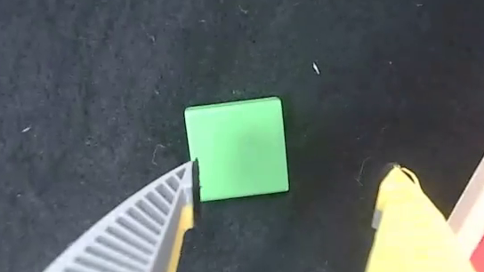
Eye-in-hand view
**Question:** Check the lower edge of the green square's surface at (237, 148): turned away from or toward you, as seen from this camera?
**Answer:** away from me

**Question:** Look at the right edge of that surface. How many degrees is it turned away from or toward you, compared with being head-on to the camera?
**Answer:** 3° away from me

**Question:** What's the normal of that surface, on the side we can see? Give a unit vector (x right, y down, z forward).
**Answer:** [0.07, 0.21, -0.98]

